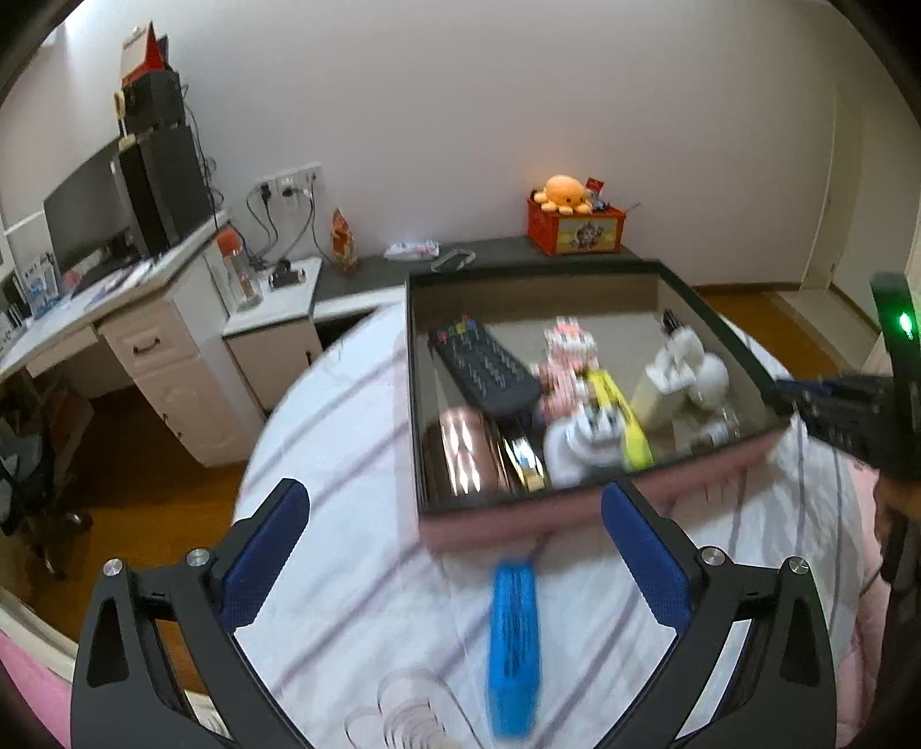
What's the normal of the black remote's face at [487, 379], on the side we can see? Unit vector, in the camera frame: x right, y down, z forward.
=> [-0.26, -0.78, -0.57]
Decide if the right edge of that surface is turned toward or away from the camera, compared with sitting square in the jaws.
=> toward
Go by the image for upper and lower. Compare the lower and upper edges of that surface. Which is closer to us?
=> lower
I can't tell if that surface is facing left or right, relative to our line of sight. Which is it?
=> left
